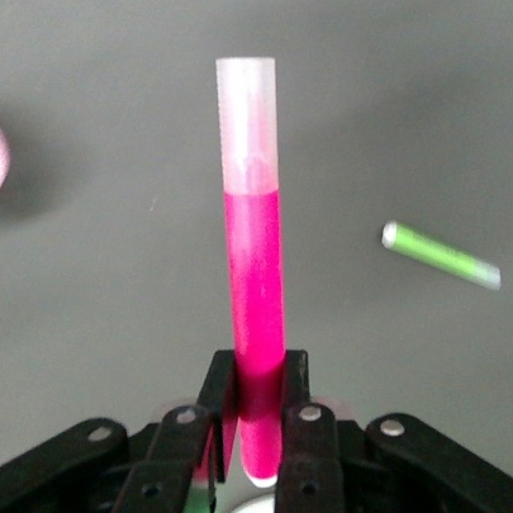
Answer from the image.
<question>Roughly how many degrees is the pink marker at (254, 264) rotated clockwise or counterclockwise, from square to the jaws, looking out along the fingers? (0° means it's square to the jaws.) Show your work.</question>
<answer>Ends: lower (264, 486); upper (246, 58)
Axis, upper to lower (right, down, forward): [0.04, 0.93, 0.37]
Fingers: [0.07, -0.17, 0.98]
Result: 0 deg</answer>
